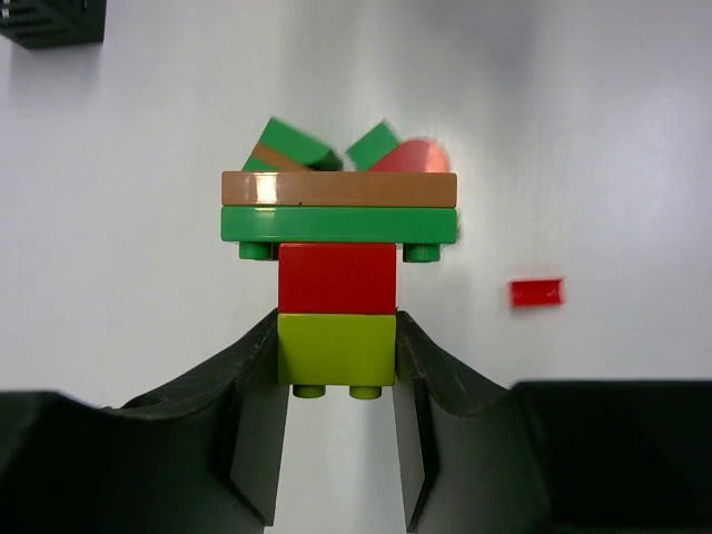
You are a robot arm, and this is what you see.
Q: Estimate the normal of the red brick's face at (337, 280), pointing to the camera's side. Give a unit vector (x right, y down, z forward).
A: (-0.03, 0.03, -1.00)
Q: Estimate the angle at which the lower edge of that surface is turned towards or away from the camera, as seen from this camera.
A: away by 4 deg
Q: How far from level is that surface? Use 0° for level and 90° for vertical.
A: 13 deg
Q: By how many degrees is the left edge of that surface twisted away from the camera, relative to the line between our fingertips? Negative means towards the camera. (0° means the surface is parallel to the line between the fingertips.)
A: 1
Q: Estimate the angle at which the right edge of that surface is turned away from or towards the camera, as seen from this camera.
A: towards by 4 deg
